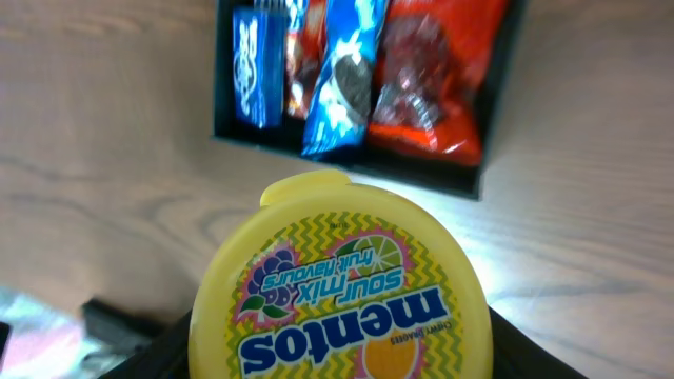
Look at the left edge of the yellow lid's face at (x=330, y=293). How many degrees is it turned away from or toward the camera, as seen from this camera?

away by 1 degree

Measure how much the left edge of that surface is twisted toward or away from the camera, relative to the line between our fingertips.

0 degrees

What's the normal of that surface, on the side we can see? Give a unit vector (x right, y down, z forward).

[0.01, -0.39, -0.92]

